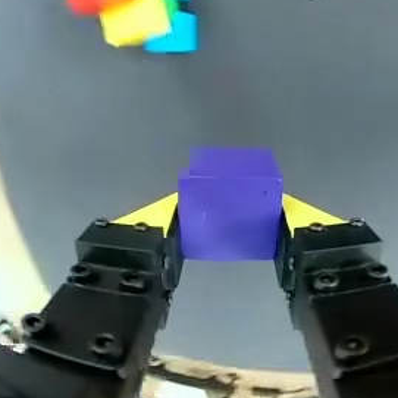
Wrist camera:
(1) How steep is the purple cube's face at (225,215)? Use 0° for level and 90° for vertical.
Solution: 14°
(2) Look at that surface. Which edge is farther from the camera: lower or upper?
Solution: lower
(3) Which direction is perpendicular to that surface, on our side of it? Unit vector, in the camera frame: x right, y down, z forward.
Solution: [-0.12, 0.42, -0.90]
